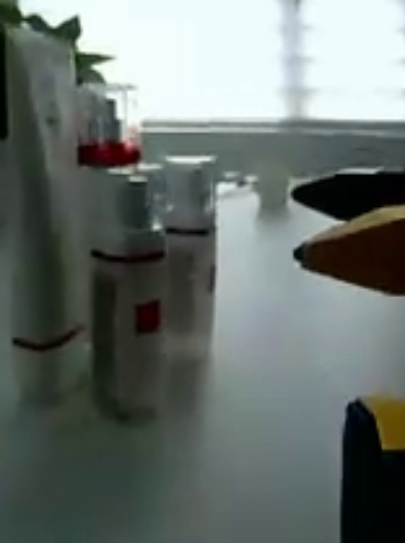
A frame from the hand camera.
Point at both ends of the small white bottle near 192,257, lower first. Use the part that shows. 189,357 and 191,156
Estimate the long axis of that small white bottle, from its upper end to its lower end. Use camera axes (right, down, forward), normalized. (-0.01, 0.98, 0.19)
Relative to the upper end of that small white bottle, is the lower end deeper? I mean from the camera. Yes
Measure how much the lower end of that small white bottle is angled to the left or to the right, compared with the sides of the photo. To the left by 1 deg
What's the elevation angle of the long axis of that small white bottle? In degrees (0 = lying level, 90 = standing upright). 85 deg
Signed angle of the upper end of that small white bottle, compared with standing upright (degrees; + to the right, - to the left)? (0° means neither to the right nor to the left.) -2
